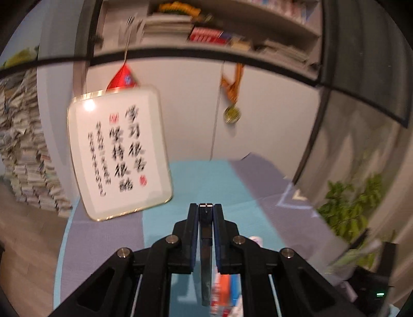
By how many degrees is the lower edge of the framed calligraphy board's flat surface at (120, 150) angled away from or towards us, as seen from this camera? 0 degrees.
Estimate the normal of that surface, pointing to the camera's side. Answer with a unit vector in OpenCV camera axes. (0.51, 0.06, -0.86)
